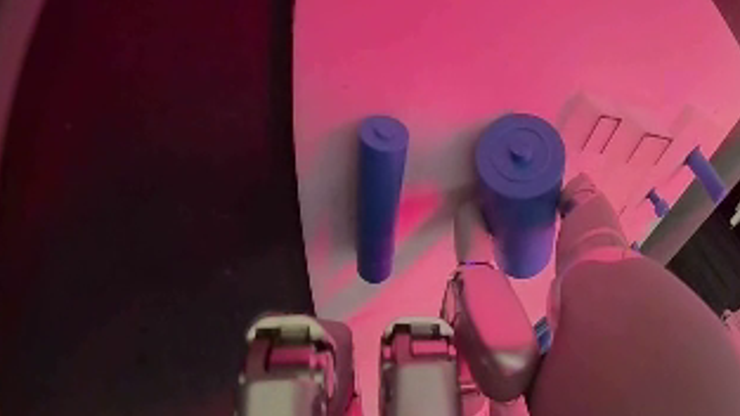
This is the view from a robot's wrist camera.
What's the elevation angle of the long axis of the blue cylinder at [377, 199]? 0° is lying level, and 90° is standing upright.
0 degrees.
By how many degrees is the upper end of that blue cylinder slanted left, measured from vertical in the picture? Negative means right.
-4
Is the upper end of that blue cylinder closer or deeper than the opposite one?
Closer.
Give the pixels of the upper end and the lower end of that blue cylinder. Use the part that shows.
[385, 116] and [373, 282]
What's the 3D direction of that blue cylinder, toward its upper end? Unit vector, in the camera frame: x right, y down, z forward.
(0.04, -0.74, -0.67)
